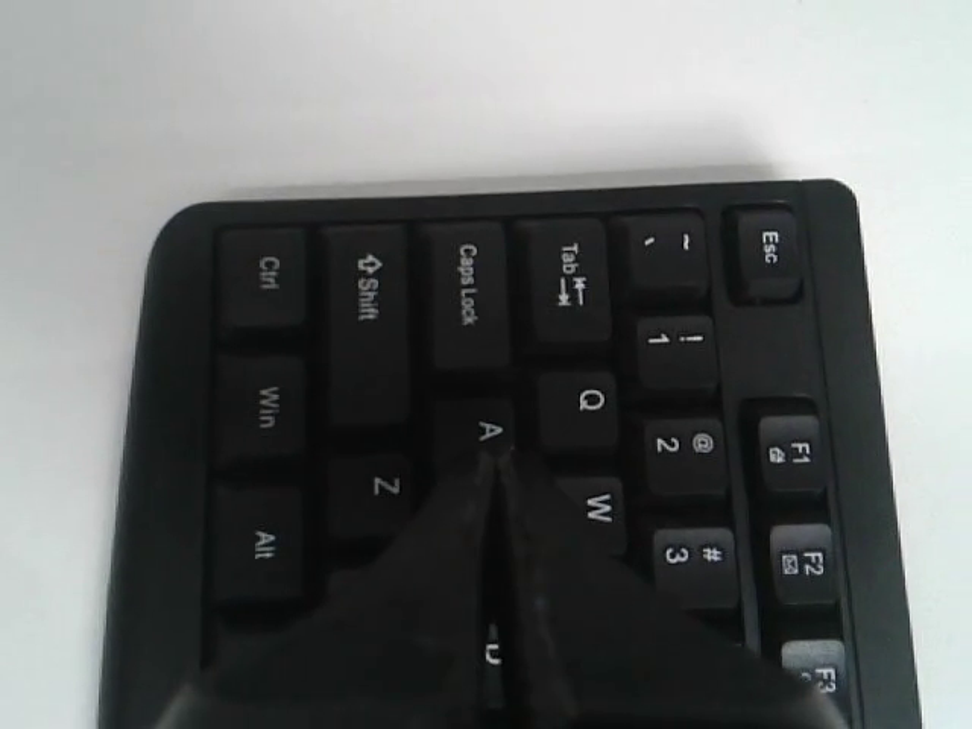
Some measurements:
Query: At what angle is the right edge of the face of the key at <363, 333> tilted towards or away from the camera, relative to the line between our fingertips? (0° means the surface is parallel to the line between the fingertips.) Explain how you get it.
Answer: Normal (right, down, forward): [0.00, -0.14, -0.99]
Line between the fingertips: [1.00, 0.02, 0.02]
Result: towards the camera by 1 degree
